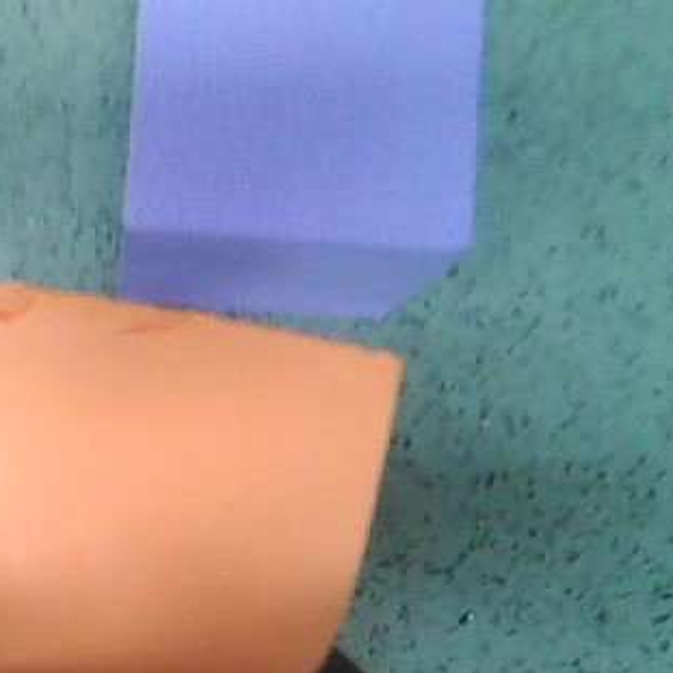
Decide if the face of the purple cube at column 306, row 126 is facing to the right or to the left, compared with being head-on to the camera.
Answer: To the right.
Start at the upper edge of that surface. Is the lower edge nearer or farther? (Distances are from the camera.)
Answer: Nearer.
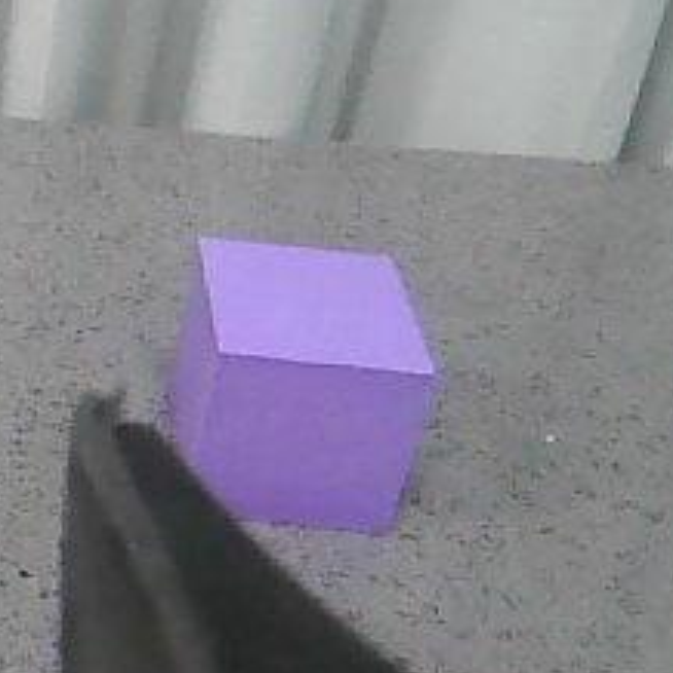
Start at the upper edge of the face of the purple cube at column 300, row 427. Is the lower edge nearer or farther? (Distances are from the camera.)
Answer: Farther.
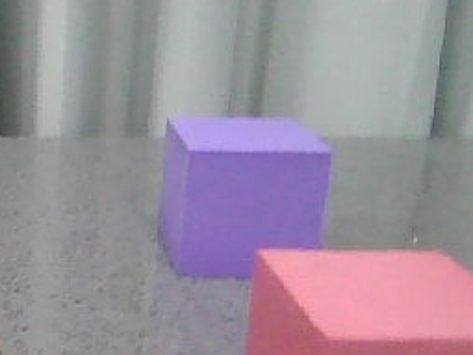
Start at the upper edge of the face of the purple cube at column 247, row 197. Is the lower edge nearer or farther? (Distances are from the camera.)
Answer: Farther.
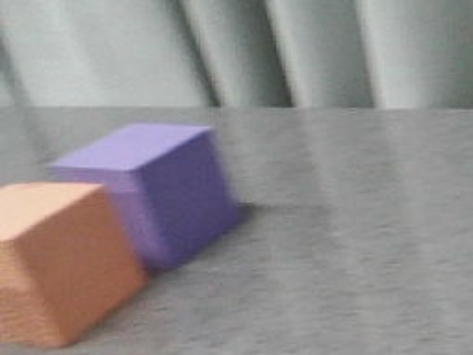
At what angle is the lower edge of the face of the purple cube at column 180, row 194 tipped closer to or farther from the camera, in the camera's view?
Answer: Farther from the camera by 5 degrees.
